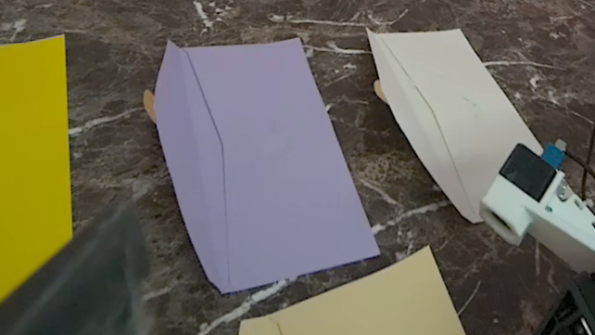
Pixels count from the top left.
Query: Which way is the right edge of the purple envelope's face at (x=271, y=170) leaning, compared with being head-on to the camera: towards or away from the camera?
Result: away
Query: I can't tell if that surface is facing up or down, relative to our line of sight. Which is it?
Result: up
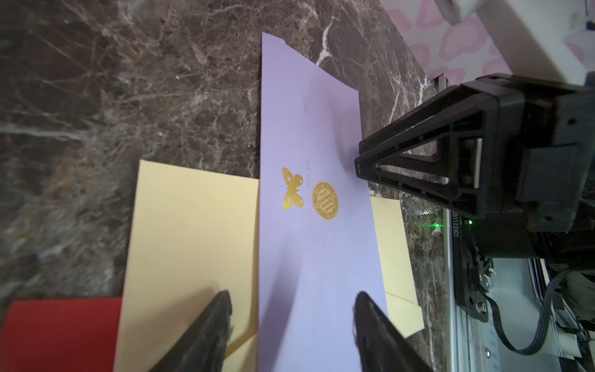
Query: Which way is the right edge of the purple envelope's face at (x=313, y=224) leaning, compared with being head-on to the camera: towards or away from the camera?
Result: away
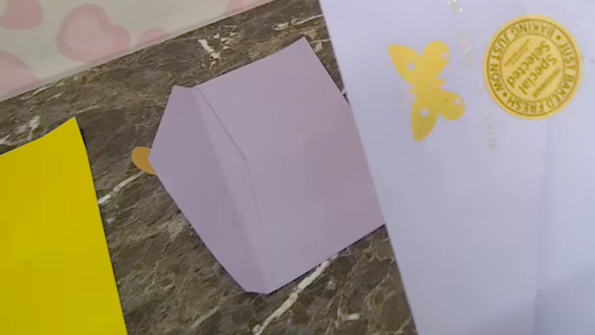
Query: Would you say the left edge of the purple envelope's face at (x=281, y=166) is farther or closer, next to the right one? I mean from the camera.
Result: farther
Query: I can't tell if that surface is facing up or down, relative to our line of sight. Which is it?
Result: up
